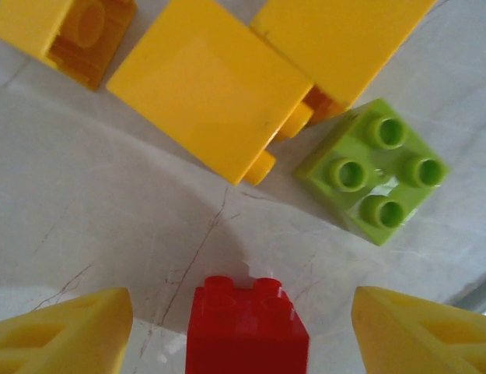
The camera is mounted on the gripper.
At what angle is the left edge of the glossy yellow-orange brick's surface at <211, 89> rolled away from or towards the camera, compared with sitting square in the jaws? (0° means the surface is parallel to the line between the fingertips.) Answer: towards by 5 degrees
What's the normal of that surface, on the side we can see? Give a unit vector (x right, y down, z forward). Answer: (0.10, 0.10, -0.99)
